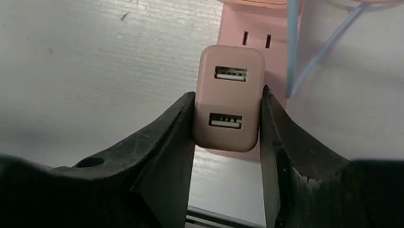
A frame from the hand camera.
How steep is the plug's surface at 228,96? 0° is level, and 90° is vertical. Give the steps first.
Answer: Normal (right, down, forward): [-0.13, 0.05, -0.99]
Up: [-0.26, 0.06, -0.96]
Result: 8°
